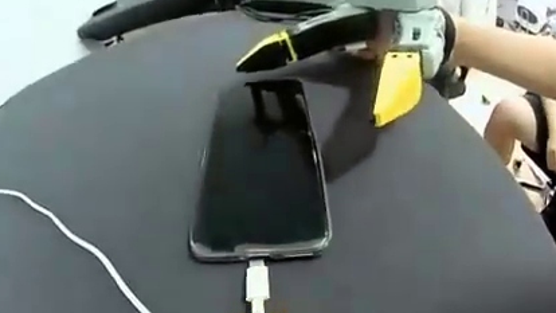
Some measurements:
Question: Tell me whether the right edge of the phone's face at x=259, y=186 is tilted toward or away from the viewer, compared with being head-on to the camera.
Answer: Toward the viewer

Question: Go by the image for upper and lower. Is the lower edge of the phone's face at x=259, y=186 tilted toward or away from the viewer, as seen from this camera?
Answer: Toward the viewer

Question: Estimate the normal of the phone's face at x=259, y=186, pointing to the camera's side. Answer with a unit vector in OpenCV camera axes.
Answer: (-0.11, -0.71, -0.69)

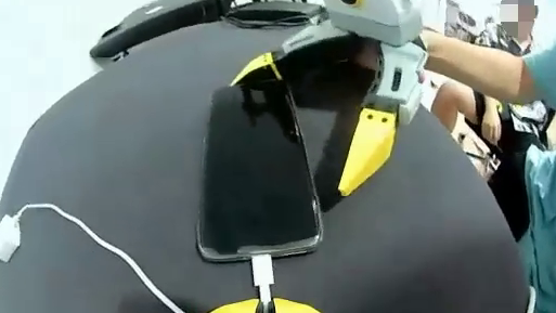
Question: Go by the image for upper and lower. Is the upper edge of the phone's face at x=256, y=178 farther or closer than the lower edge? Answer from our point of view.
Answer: Farther

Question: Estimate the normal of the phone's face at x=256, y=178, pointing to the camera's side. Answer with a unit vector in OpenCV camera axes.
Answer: (-0.06, -0.61, -0.79)

